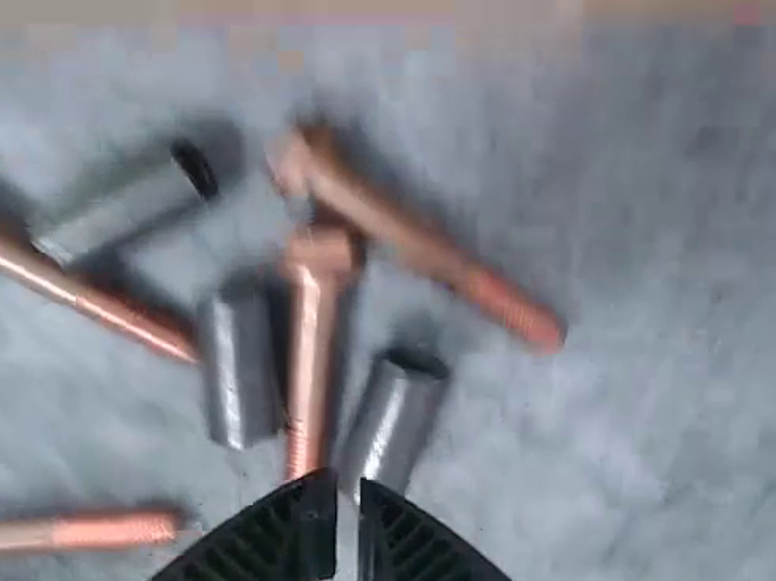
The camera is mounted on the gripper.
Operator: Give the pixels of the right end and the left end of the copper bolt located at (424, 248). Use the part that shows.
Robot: (563, 344) and (280, 148)
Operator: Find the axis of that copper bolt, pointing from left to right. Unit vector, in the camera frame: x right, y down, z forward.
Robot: [0.82, 0.54, 0.16]
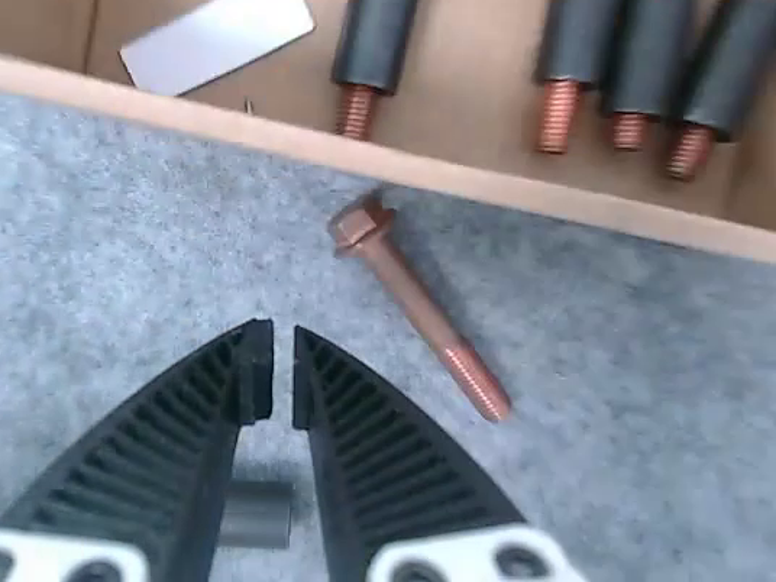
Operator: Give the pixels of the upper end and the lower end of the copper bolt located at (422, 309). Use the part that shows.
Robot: (345, 208) and (505, 417)
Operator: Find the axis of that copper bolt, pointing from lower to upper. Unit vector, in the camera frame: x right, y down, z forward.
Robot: [-0.57, -0.75, -0.33]
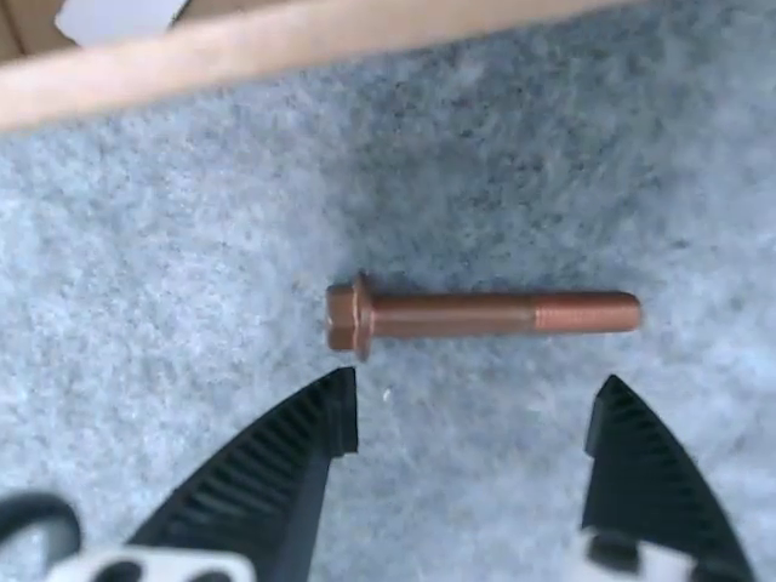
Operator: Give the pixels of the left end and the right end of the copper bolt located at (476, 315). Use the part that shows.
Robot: (327, 319) and (640, 311)
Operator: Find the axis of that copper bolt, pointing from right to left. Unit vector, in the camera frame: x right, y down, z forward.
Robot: [-1.00, 0.02, -0.07]
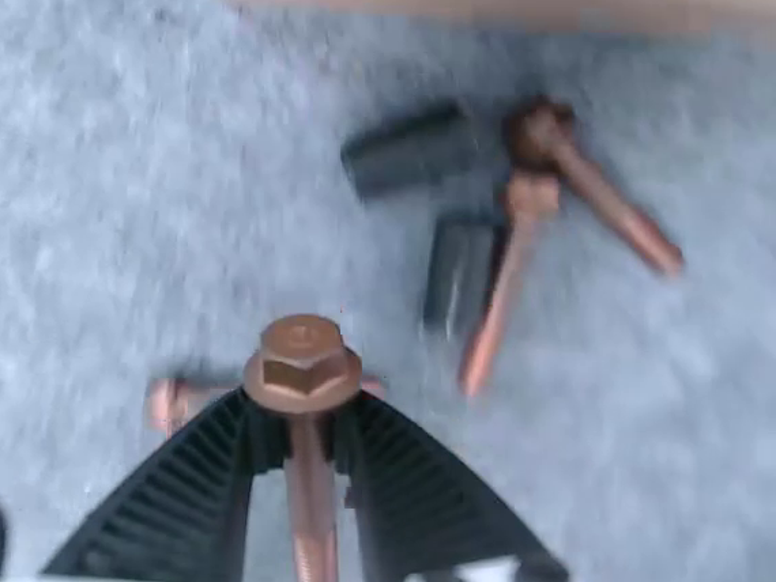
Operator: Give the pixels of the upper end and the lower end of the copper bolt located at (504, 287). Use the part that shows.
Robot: (542, 173) and (468, 396)
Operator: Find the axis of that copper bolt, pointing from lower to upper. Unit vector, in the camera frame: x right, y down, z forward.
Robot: [0.22, -0.89, -0.40]
